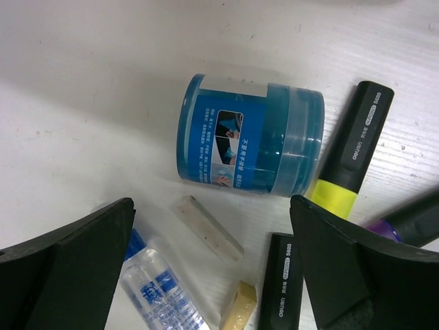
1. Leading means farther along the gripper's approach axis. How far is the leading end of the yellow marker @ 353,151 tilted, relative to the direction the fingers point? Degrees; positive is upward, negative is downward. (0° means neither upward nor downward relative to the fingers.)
39
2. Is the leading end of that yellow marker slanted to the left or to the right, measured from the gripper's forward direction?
right
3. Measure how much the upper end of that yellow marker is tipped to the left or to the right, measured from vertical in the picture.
right by 22°
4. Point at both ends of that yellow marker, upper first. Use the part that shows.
380,83 and 328,212
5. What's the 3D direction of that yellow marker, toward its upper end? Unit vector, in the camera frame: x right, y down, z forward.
x=0.39, y=-0.92, z=0.02
